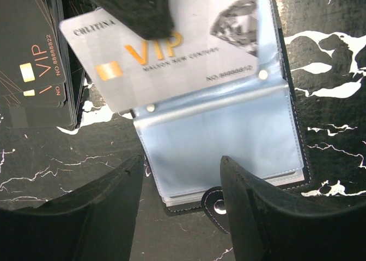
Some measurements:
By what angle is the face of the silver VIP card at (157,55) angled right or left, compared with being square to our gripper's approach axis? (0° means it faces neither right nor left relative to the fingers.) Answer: 7 deg right
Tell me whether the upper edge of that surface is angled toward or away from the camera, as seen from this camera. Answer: toward the camera
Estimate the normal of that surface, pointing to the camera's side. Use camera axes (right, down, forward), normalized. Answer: x=0.12, y=0.68, z=-0.72
